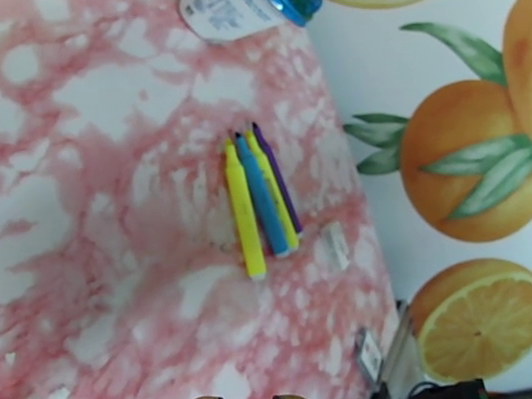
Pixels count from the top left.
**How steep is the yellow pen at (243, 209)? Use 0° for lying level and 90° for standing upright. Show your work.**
Ends: upper (227, 138); lower (258, 279)
Axis, lower to upper (right, down, forward): x=-0.22, y=-0.98, z=0.05
Up: x=0.82, y=-0.21, z=-0.53
Result: 0°

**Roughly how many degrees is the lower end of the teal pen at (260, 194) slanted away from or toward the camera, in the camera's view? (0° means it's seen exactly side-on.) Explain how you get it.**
Ends: lower (282, 256); upper (239, 132)
Axis, upper to lower (right, down, forward): x=0.32, y=0.94, z=0.14
Result: 8° away

